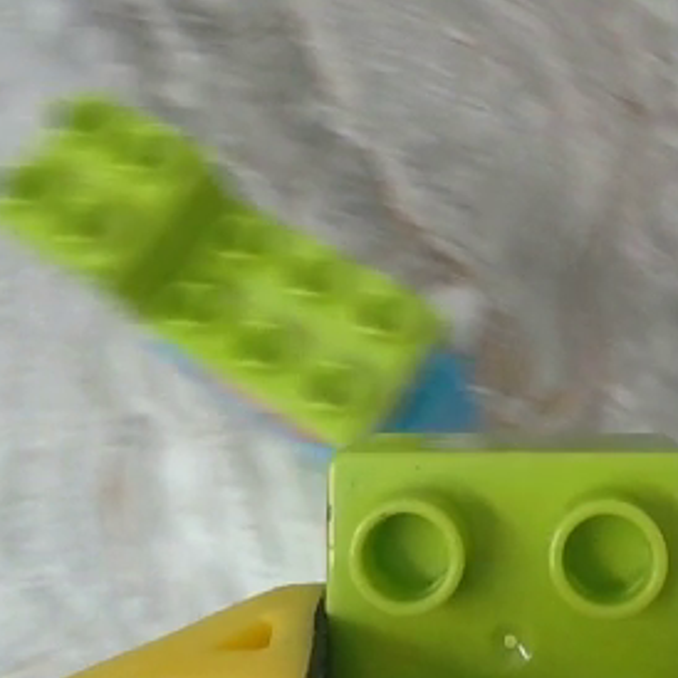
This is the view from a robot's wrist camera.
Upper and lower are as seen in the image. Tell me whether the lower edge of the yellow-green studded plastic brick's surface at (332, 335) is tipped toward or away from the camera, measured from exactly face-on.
Toward.

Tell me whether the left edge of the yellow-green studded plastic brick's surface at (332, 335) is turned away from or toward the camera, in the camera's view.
Away.

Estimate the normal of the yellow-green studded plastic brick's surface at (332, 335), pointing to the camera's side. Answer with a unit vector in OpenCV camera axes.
[-0.17, -0.33, -0.93]

